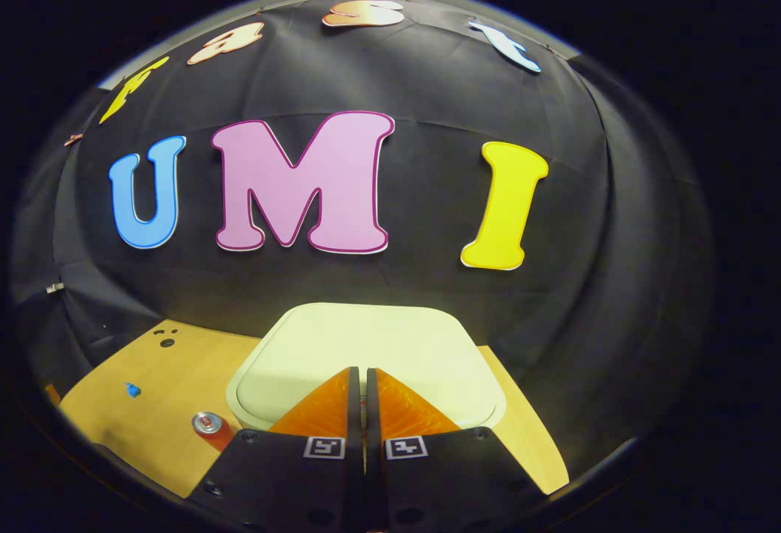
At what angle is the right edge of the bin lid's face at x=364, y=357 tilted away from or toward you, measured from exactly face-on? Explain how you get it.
Normal (right, down, forward): x=0.08, y=-0.96, z=-0.25
Result: 5 degrees away
